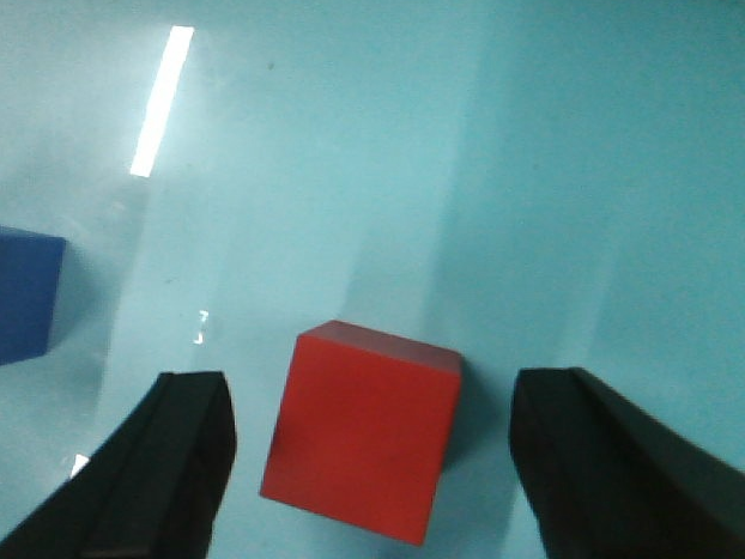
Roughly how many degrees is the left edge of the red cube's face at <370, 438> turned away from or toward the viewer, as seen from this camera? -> away from the viewer by 8 deg
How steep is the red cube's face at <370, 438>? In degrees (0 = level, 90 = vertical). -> 2 deg
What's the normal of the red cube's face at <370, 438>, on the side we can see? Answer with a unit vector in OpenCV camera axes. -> x=-0.13, y=-0.03, z=-0.99
